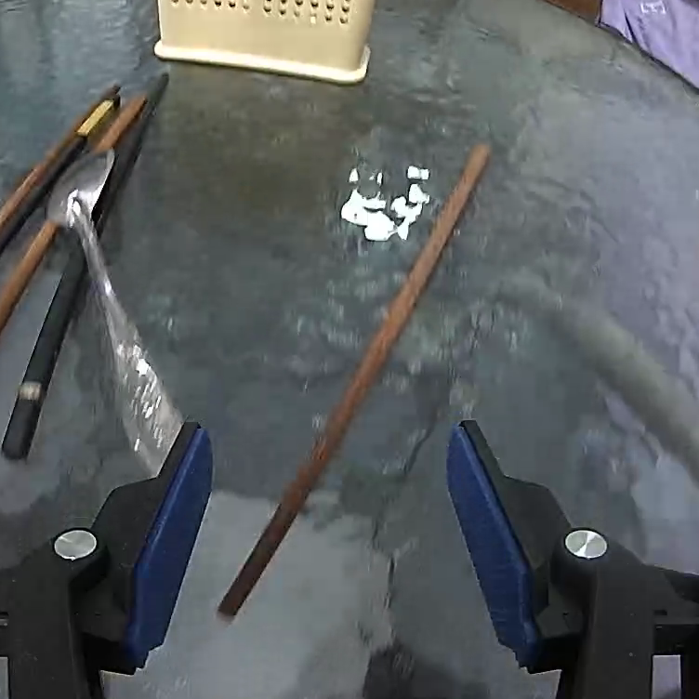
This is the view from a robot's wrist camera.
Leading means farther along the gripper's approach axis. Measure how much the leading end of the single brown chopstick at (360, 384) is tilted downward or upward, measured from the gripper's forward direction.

28° up

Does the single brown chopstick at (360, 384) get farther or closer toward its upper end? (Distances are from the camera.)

Farther

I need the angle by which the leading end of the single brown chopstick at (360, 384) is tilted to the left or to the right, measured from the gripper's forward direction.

29° right

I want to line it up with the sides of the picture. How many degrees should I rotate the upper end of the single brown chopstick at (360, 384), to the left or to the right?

Turn it 29° left

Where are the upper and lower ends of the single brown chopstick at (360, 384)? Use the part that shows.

(486, 144) and (224, 617)

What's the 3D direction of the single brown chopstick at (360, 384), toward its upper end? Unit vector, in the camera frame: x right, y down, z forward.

[0.41, -0.68, 0.61]

